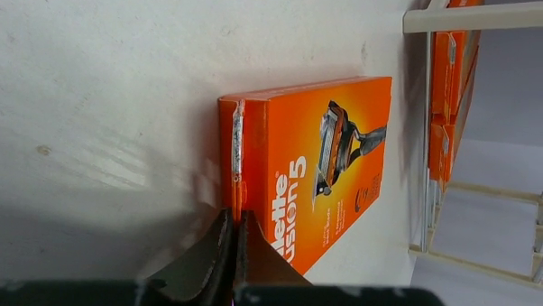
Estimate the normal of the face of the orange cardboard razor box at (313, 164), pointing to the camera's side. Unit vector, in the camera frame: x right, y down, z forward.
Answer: x=0.84, y=0.14, z=-0.52
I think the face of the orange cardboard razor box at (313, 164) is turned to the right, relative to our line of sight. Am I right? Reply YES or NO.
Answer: YES
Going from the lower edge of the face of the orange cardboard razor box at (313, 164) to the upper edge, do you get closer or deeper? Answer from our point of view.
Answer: closer
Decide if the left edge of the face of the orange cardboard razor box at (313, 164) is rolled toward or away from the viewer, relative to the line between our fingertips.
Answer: toward
